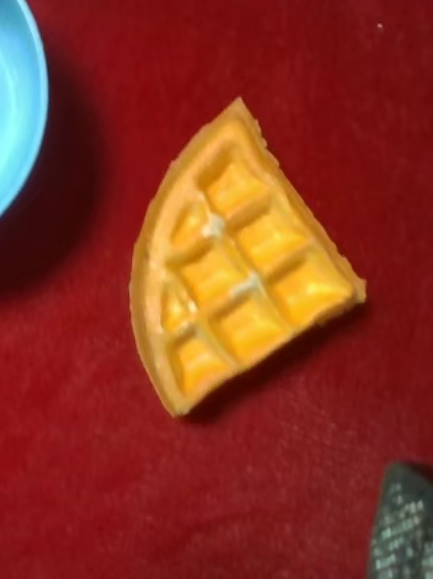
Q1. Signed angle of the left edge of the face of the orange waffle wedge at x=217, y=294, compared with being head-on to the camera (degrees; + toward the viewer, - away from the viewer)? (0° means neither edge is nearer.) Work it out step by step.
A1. Normal (right, down, forward): (0.23, 0.11, -0.97)
Result: 13

